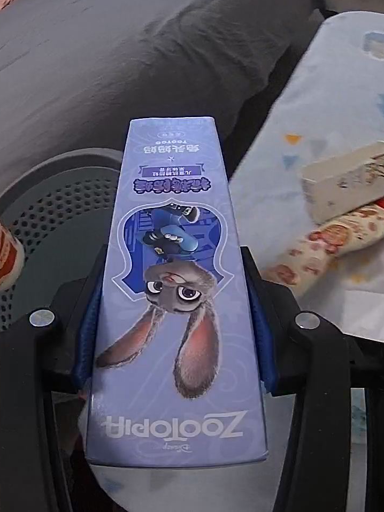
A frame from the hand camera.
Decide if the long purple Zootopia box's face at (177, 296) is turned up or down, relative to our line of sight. up
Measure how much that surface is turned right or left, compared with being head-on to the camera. left by 2 degrees
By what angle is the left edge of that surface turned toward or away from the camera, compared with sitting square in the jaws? away from the camera by 2 degrees
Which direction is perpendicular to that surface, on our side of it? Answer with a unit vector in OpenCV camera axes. (0.00, -0.59, -0.81)
